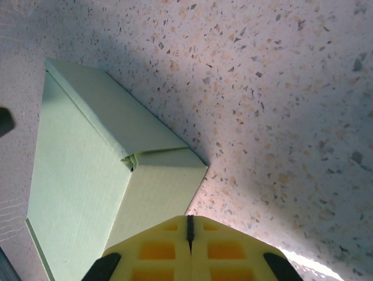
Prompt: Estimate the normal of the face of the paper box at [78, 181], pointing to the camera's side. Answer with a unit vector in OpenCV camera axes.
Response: [-0.64, 0.09, -0.76]

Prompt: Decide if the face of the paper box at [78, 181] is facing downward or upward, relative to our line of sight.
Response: Downward

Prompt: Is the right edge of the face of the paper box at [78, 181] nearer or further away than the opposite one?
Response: Nearer

